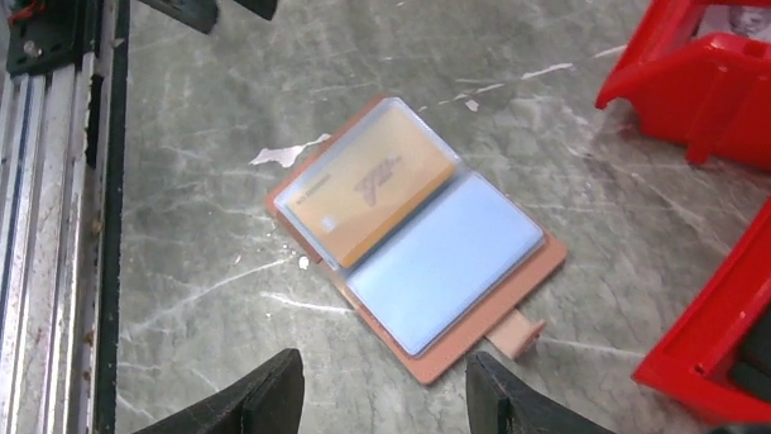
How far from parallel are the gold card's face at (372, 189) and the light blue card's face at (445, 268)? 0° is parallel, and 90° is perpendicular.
12°.
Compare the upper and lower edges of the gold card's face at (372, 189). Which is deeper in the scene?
The upper edge.
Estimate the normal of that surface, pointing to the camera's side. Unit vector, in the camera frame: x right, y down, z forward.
[-0.12, -0.30, -0.94]
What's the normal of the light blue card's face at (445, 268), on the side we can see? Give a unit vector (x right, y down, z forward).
[-0.26, -0.43, -0.86]
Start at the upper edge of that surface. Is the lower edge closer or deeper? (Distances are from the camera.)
Closer.
